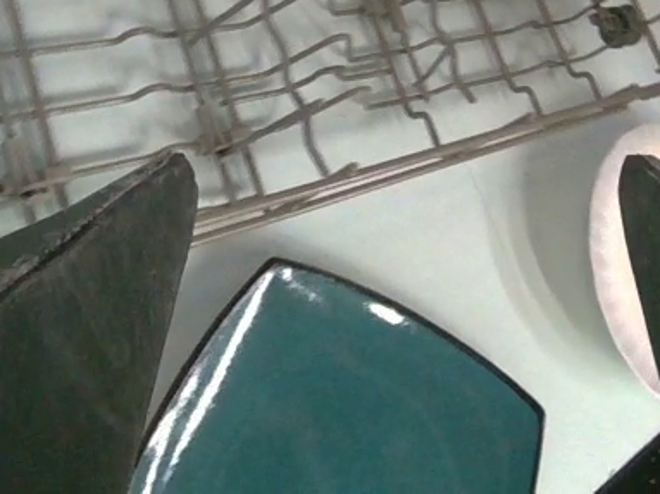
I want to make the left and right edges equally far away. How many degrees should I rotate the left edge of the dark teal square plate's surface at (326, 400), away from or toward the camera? Turn it away from the camera by 25 degrees.
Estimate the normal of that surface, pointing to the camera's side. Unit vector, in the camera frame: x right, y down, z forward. x=0.43, y=-0.13, z=-0.89
